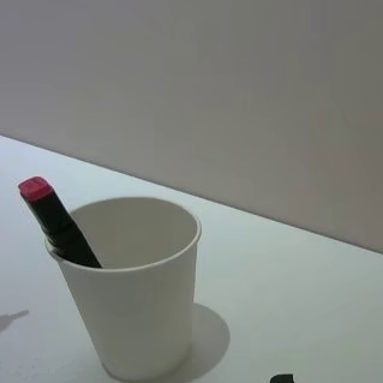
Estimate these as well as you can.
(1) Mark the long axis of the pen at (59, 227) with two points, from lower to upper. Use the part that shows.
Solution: (90, 272) and (27, 179)
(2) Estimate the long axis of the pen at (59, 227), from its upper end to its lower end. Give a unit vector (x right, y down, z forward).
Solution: (0.27, 0.78, 0.57)
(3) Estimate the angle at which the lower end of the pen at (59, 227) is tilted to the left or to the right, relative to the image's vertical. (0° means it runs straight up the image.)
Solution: 34° right.
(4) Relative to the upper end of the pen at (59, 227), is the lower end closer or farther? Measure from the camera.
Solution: Farther.
